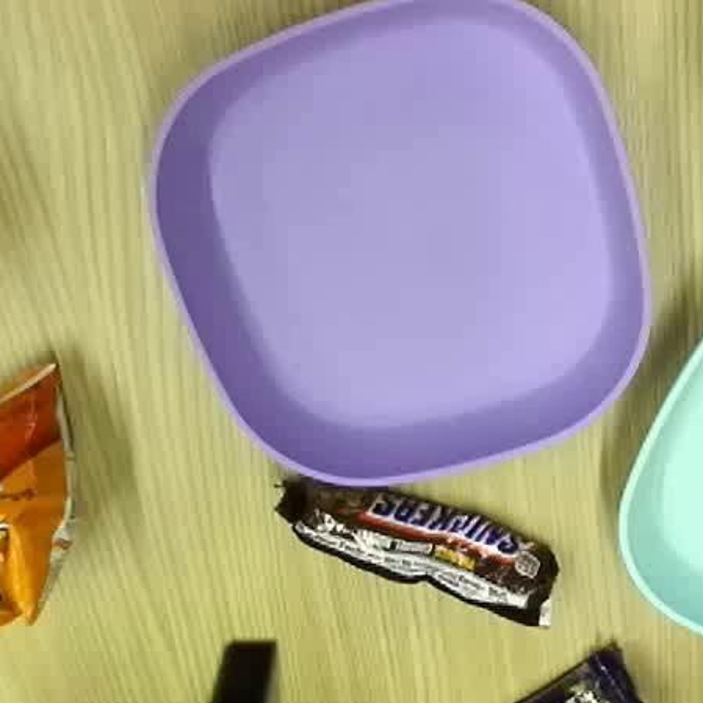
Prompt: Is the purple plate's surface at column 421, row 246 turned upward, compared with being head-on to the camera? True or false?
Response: false

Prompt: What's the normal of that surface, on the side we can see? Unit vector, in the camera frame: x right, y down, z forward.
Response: [-0.16, 0.35, -0.92]

